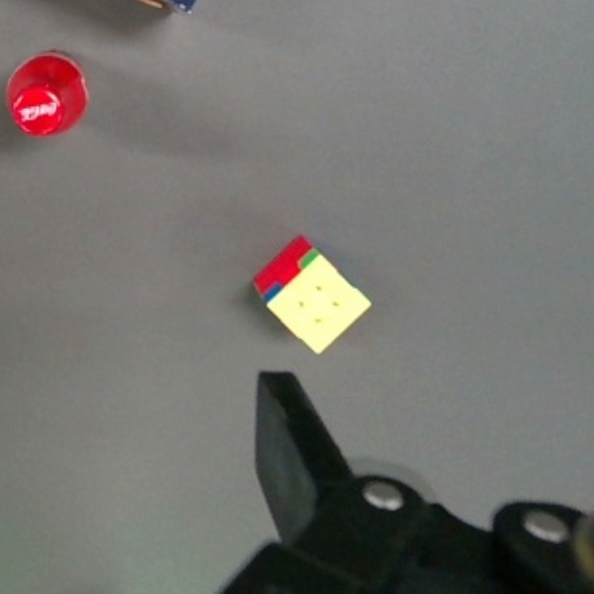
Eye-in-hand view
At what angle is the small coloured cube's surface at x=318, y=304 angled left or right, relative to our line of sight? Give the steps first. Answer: Normal (right, down, forward): [0.22, 0.35, -0.91]
Result: 15° right
